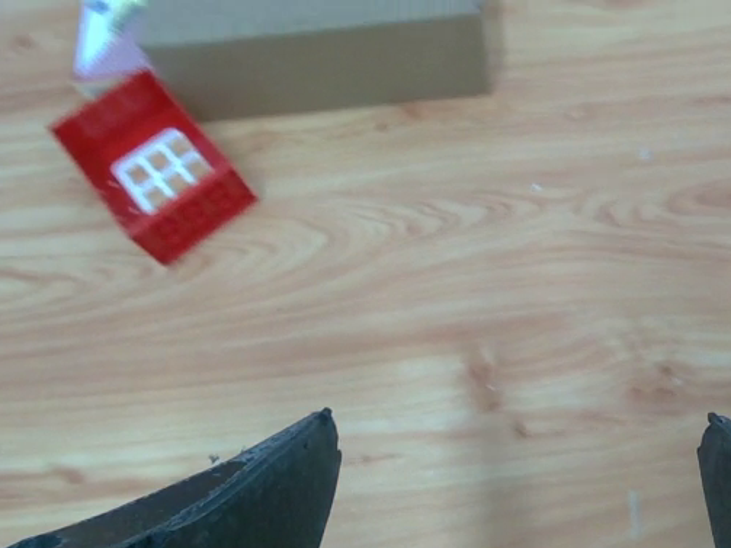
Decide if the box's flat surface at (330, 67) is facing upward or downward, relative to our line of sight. Down.
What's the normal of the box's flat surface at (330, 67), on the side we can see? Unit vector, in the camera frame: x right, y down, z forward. (-0.02, 0.90, -0.44)
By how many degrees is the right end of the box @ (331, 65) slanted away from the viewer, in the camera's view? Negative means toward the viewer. -12
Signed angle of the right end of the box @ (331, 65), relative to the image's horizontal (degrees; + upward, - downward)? 2
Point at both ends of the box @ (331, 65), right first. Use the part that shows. (496, 59) and (146, 73)
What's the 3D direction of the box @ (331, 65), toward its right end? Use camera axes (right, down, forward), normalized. (0.98, -0.07, -0.19)
